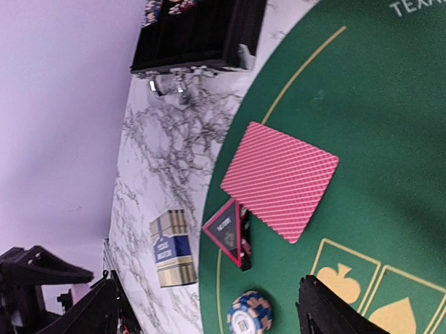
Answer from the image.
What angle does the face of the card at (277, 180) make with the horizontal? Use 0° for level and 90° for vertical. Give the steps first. Normal (right, down, forward): [-0.71, -0.23, -0.66]
Up: [-0.79, -0.06, -0.61]
Result: 11°
